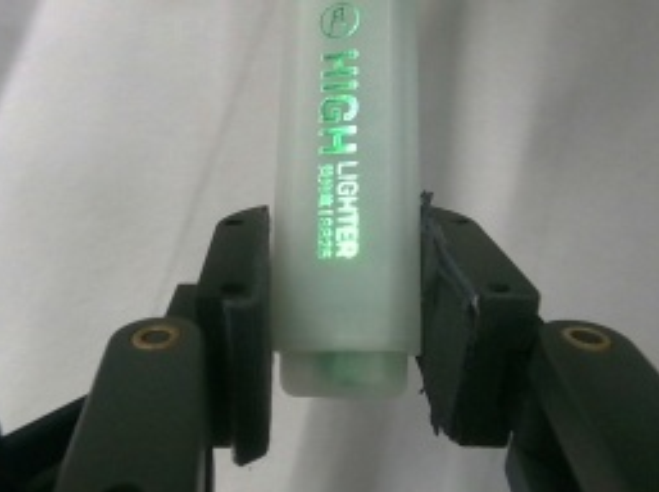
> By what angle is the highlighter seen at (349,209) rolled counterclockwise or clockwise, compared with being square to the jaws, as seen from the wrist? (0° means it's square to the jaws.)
CW by 1 degree
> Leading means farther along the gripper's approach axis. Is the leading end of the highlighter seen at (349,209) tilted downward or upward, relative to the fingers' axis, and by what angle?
up by 62 degrees
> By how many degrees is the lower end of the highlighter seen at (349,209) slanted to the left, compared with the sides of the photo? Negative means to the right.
0
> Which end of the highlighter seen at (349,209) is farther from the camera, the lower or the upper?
upper
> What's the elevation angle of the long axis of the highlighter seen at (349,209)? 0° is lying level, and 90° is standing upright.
4 degrees
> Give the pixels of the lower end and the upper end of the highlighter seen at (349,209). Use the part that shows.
(348,396) and (350,0)
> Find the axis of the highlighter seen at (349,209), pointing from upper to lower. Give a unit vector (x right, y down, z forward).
[-0.01, 0.96, -0.29]
